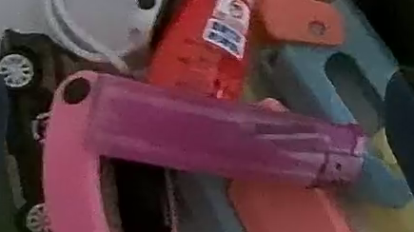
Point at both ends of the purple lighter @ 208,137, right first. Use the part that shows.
364,162 and 53,101
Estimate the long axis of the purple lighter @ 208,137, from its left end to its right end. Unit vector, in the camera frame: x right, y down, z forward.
[0.90, 0.20, 0.40]
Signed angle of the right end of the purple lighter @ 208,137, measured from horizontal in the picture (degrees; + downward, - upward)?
11
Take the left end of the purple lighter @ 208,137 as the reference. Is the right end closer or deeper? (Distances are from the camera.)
Deeper.
